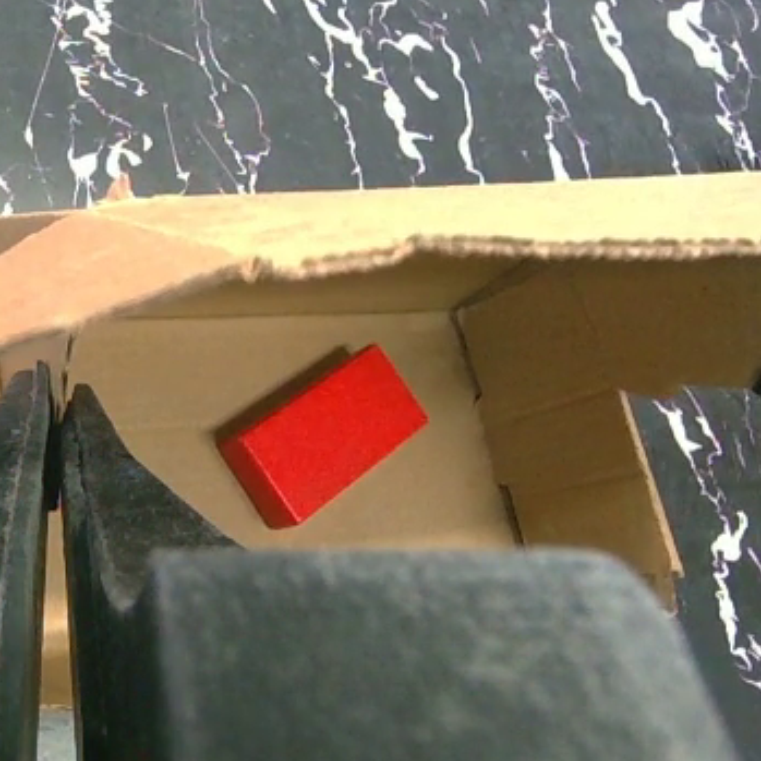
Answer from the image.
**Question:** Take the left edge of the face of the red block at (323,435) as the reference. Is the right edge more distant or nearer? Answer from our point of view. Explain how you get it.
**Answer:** Normal (right, down, forward): [0.64, -0.17, -0.75]
Result: more distant

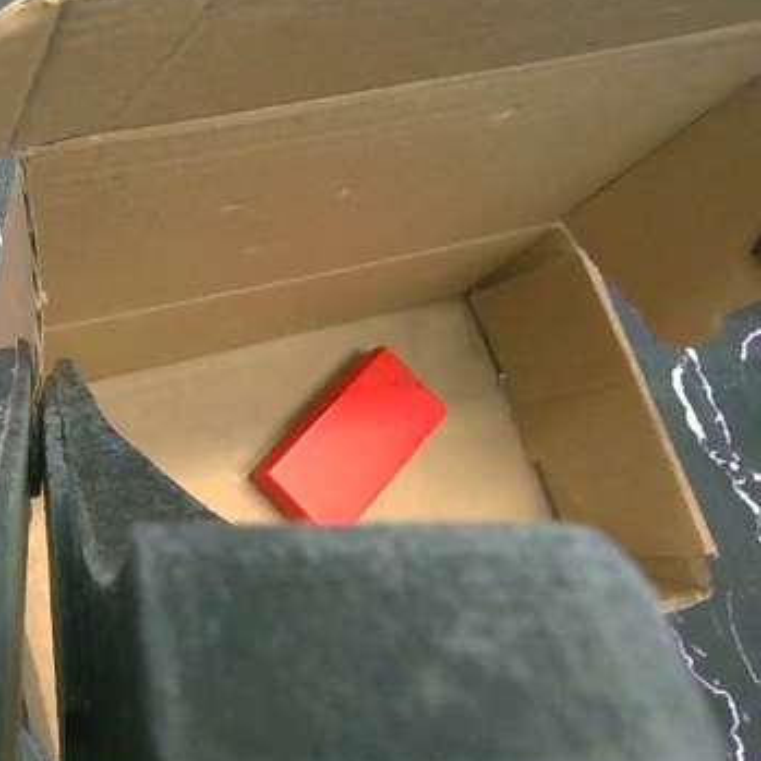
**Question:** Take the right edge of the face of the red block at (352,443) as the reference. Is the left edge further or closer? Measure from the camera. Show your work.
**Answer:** Normal (right, down, forward): [0.49, -0.14, -0.86]
Result: closer

